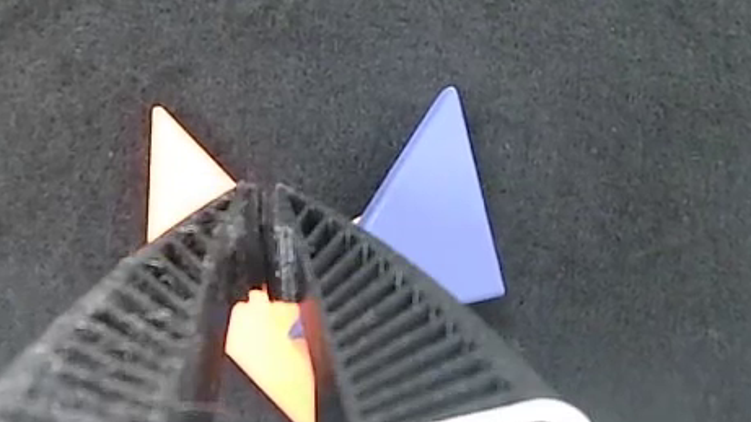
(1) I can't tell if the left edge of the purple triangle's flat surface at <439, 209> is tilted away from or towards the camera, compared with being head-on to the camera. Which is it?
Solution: Towards the camera
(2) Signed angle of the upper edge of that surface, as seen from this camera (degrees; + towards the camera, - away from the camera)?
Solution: -8
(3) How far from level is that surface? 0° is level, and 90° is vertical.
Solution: 1°
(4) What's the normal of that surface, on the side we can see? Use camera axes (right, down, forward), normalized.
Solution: (0.28, -0.12, -0.95)
